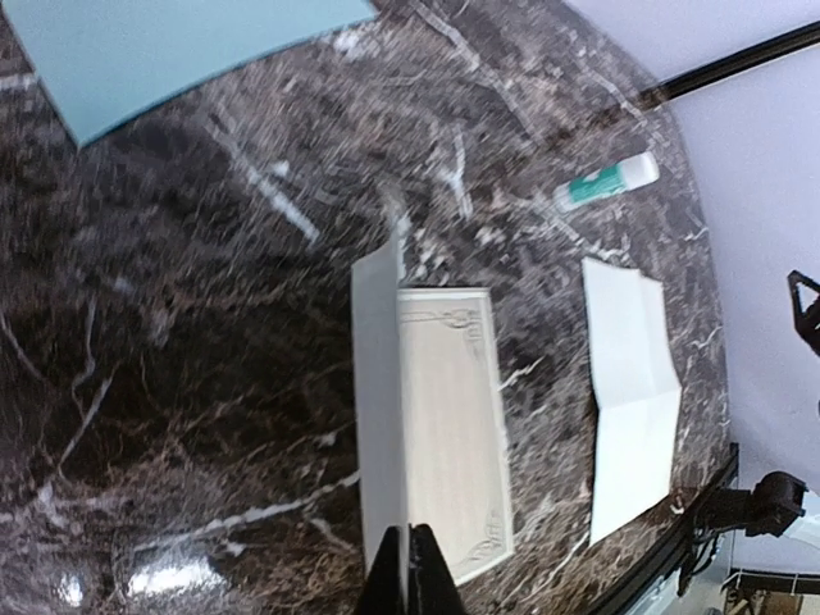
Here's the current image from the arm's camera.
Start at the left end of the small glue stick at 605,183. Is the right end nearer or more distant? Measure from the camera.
nearer
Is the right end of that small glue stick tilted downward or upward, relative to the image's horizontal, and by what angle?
21° up
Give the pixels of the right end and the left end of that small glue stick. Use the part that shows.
657,163 and 554,203
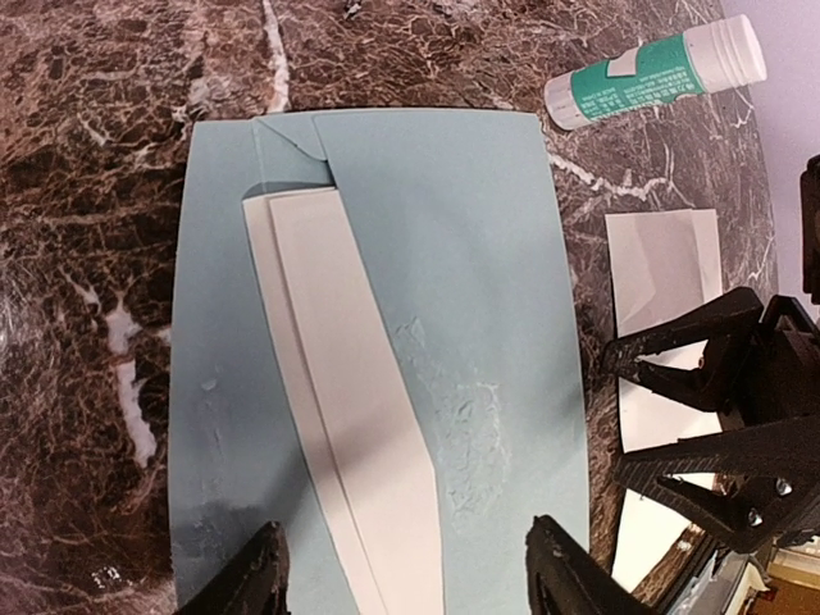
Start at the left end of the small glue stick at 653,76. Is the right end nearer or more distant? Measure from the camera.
nearer
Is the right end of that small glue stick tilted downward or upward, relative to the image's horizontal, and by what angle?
18° up
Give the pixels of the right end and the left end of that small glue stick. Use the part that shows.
759,44 and 549,112
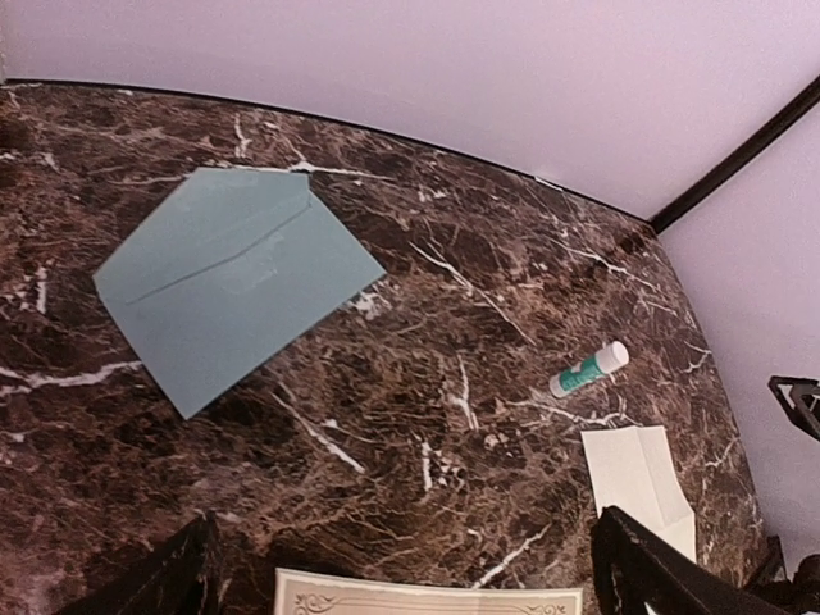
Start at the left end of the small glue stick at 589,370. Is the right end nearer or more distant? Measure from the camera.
nearer
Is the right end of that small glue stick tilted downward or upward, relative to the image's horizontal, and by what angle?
27° up
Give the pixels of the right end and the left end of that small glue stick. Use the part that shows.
627,350 and 550,389
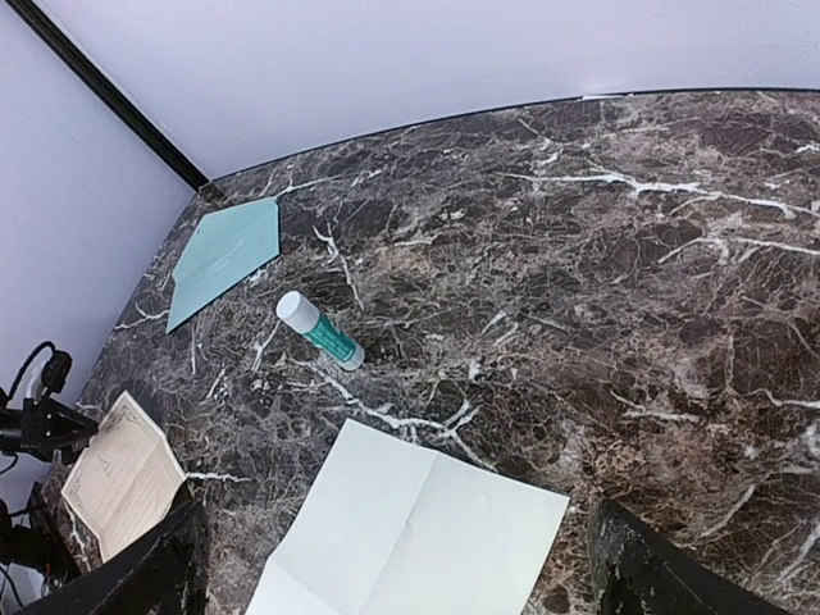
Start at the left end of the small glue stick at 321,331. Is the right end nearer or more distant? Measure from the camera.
more distant
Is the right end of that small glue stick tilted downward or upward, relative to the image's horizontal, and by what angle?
39° down
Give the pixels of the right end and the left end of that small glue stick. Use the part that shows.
361,363 and 280,298
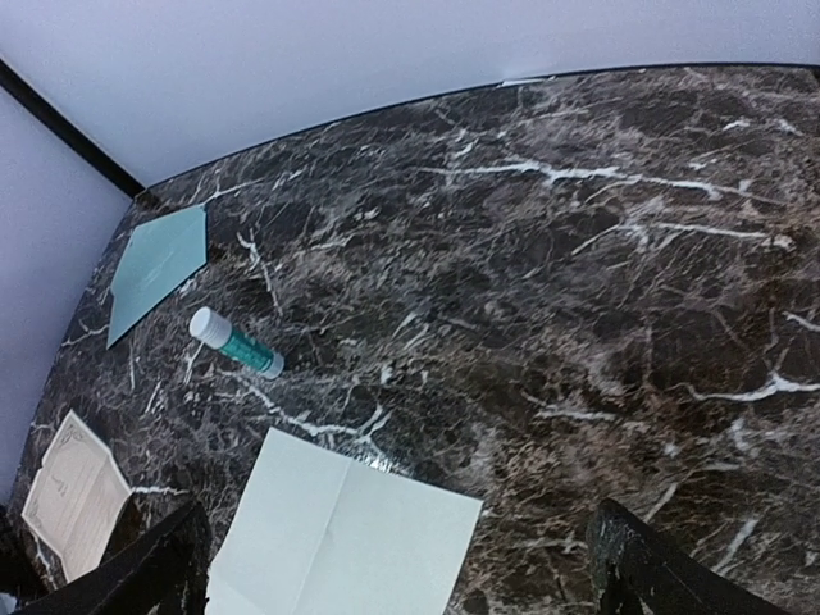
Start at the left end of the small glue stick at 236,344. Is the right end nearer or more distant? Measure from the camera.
more distant
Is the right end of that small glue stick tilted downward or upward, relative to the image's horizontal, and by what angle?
30° down
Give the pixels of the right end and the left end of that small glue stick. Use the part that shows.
282,370 and 192,318
